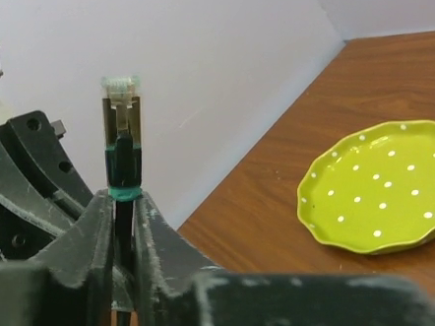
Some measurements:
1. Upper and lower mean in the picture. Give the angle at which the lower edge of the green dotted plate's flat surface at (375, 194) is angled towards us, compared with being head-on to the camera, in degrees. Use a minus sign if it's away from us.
40
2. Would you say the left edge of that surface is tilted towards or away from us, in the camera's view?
Away
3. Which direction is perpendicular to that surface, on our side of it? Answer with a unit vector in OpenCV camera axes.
x=-0.57, y=-0.65, z=-0.51
